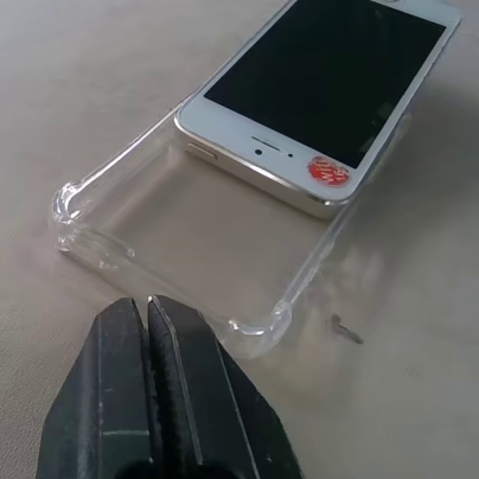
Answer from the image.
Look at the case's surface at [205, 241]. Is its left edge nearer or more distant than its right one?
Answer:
Nearer
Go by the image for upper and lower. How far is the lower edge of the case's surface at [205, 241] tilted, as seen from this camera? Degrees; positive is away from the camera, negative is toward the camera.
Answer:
-40
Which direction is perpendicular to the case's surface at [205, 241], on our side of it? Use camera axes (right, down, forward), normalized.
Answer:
[0.29, -0.63, -0.72]
